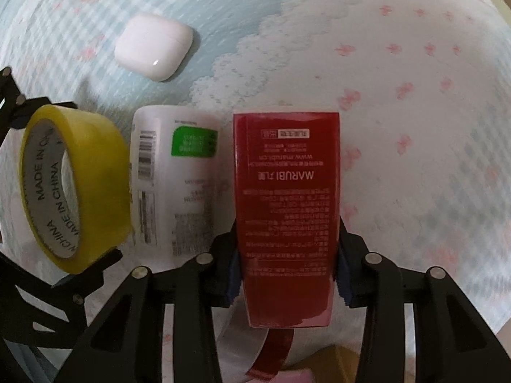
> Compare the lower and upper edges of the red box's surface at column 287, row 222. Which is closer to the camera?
upper
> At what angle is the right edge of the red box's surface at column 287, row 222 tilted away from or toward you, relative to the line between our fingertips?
0 degrees
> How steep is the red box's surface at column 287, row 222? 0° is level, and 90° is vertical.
6 degrees
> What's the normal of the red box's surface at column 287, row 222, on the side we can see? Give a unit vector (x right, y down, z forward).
[-0.15, 0.19, -0.97]
